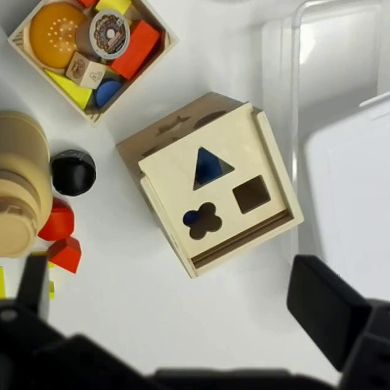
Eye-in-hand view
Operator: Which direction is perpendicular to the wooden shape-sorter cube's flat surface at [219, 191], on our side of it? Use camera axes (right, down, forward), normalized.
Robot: (0.34, 0.32, -0.88)
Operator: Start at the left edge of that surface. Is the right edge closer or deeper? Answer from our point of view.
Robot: Deeper.
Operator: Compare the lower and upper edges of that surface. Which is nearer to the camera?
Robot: The upper edge.
